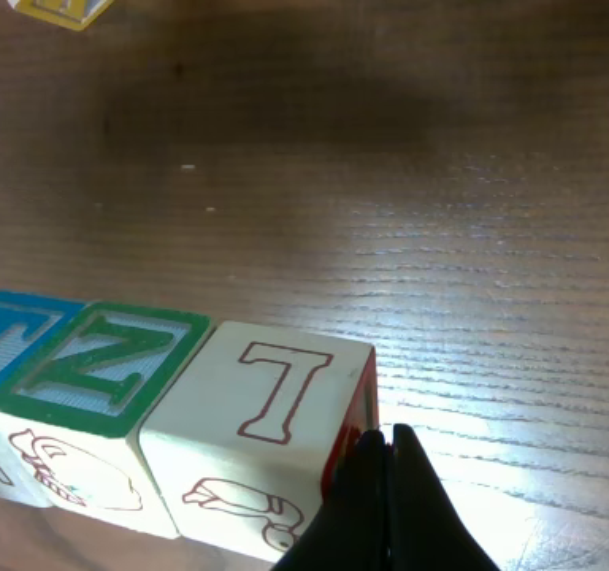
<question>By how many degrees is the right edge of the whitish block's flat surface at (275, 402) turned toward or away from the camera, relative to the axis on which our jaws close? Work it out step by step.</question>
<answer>Normal (right, down, forward): (-0.06, -0.79, -0.62)
Line between the fingertips: (0.99, 0.01, -0.13)
Result: Away from the camera by 1°</answer>
